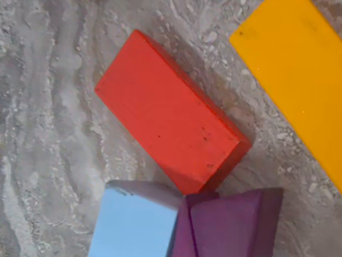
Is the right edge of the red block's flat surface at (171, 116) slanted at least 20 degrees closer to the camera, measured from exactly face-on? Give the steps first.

Normal (right, down, forward): x=-0.51, y=-0.11, z=-0.85
Result: yes

